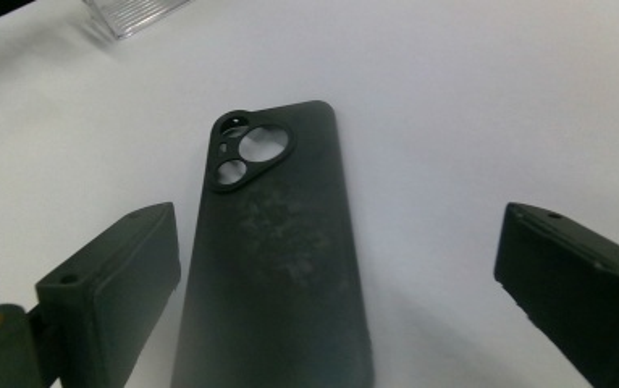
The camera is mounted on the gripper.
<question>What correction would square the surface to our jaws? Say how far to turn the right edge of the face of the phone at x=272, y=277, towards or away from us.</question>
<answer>Turn it away from us by 11°</answer>
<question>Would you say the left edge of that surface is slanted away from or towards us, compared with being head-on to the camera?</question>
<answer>Away</answer>
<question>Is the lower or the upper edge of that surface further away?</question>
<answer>Upper</answer>
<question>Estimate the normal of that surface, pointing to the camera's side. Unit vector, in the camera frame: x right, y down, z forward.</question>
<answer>(-0.17, -0.58, -0.80)</answer>
